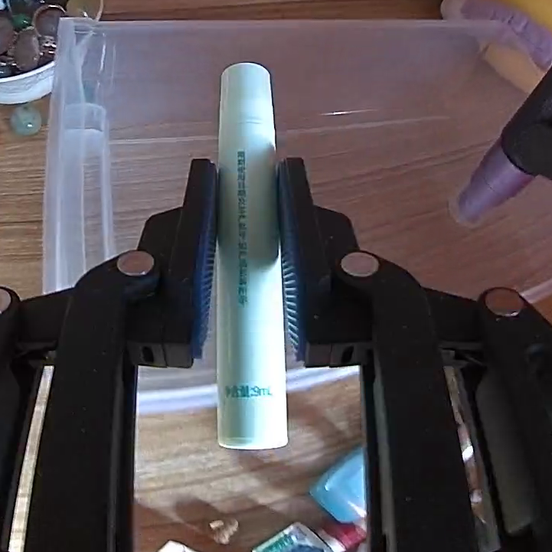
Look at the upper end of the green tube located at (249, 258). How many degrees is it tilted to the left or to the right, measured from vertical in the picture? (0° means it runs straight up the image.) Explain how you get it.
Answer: Ends: upper (248, 63); lower (250, 449)
Result: 0 deg
